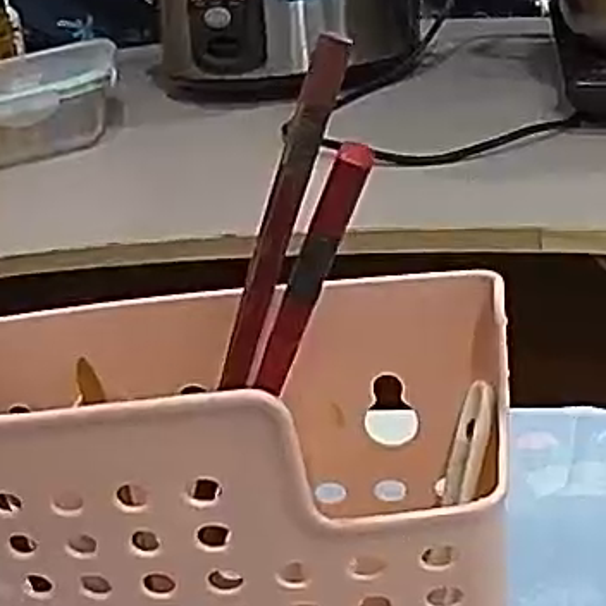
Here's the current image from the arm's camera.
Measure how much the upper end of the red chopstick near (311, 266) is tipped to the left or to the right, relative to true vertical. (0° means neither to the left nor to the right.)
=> right by 23°
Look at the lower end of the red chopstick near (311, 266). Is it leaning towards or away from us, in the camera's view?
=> away
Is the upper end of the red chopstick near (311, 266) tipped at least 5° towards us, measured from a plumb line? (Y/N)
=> Y
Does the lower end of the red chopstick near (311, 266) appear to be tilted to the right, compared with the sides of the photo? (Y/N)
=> N
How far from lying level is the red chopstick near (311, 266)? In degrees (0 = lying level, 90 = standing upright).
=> 59°
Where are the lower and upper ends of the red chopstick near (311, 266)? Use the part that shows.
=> (264, 392) and (361, 143)
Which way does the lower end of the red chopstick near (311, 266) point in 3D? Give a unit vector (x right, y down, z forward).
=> (-0.25, 0.67, 0.69)
